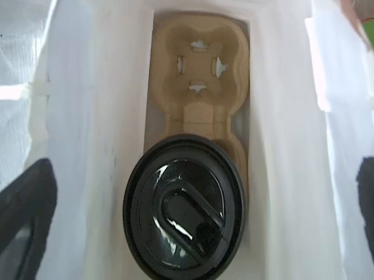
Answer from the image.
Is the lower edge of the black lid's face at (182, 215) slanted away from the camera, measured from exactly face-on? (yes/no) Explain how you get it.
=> Normal (right, down, forward): (-0.10, 0.11, -0.99)
Result: Yes.
